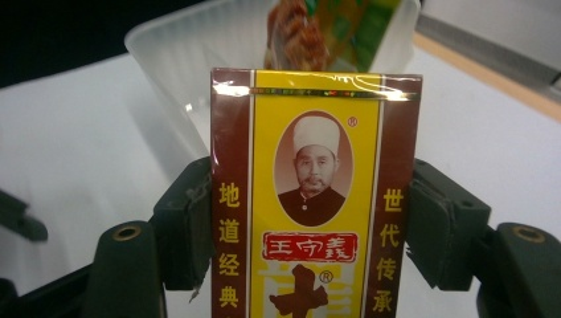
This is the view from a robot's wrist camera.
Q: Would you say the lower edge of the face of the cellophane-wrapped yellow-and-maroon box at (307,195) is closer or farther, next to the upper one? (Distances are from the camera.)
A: Farther.
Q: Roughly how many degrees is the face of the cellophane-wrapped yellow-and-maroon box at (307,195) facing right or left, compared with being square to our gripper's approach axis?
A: 1 degree left.
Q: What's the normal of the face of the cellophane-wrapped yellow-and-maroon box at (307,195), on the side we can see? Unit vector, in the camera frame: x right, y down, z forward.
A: [0.00, 0.14, -0.99]
